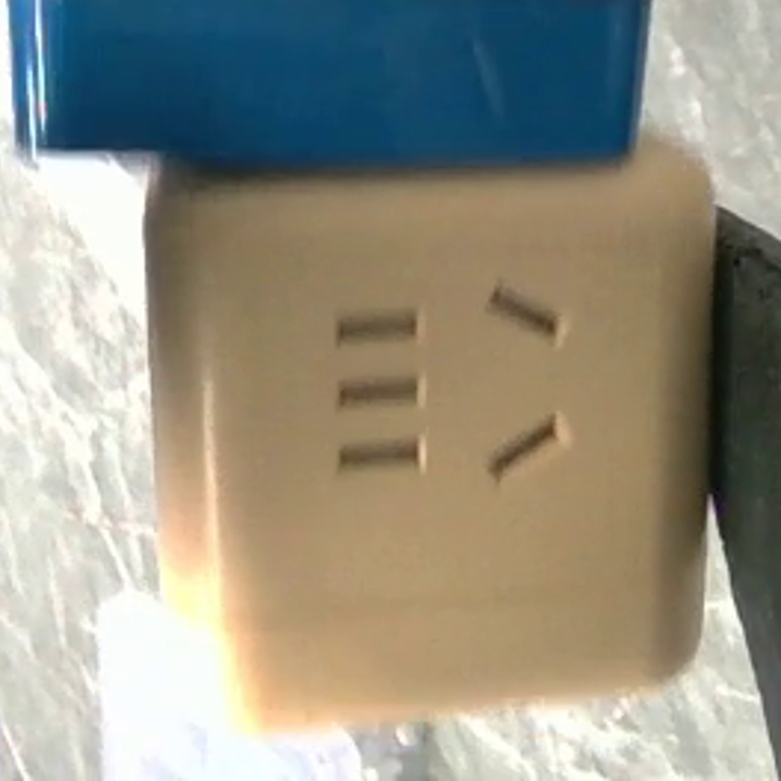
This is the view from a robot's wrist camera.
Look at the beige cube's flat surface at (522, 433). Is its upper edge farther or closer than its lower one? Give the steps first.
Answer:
Normal (right, down, forward): [0.16, 0.38, -0.91]
Result: closer
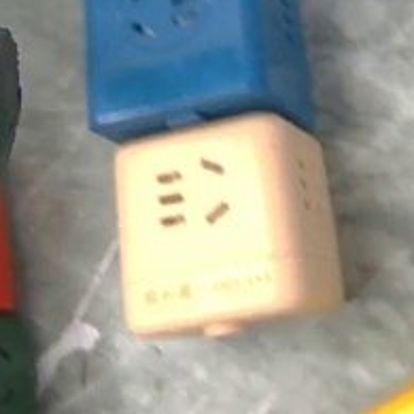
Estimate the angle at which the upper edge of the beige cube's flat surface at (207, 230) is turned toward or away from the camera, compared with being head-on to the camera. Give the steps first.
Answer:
Normal (right, down, forward): [-0.37, -0.11, -0.92]
Result: 5 deg away from the camera
